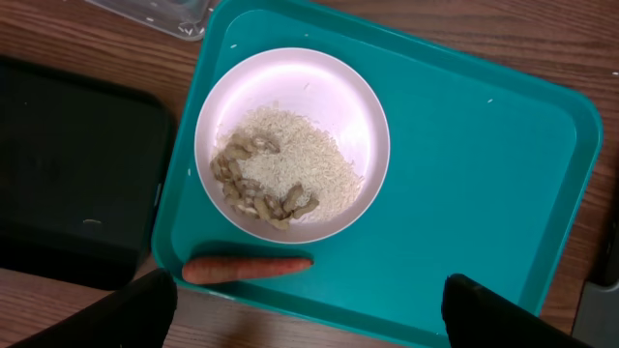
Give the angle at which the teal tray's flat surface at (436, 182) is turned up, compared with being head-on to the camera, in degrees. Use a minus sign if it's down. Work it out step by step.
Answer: Normal (right, down, forward): [0.05, 0.10, -0.99]
Result: -8
